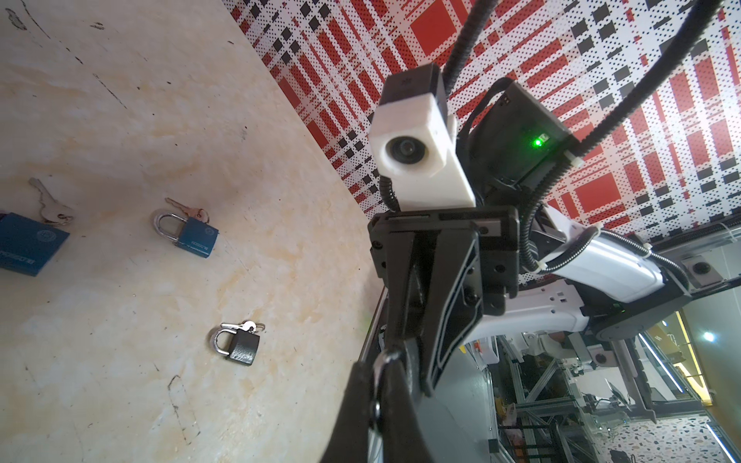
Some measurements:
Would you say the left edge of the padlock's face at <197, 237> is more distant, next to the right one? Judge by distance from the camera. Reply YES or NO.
NO
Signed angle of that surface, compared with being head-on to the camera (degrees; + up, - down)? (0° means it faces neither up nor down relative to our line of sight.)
25
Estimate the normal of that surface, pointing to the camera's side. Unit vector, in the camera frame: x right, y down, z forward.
x=0.75, y=-0.41, z=-0.52
